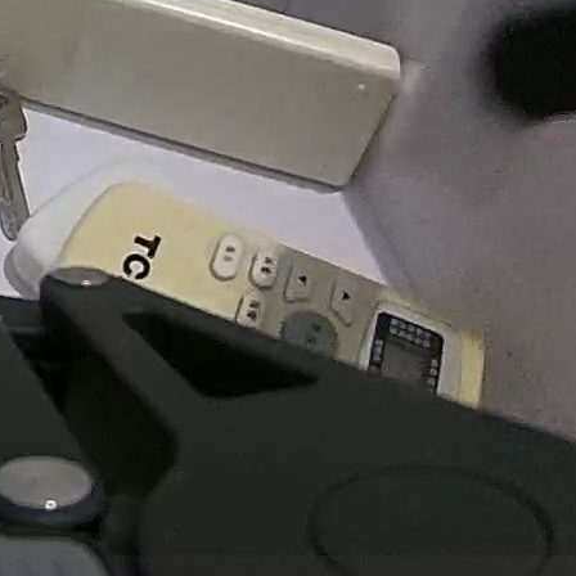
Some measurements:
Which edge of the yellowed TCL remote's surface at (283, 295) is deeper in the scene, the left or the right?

The right edge

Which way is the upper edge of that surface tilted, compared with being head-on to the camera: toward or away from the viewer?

Away from the viewer

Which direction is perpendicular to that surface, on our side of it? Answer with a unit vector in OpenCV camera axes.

x=0.39, y=-0.52, z=-0.76

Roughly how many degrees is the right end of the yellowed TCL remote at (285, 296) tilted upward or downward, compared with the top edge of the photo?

Downward by 23 degrees

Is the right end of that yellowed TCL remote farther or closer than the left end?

Farther

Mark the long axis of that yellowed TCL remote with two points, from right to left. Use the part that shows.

(488, 379) and (79, 207)

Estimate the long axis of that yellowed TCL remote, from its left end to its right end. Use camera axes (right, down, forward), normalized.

x=0.90, y=0.39, z=0.19

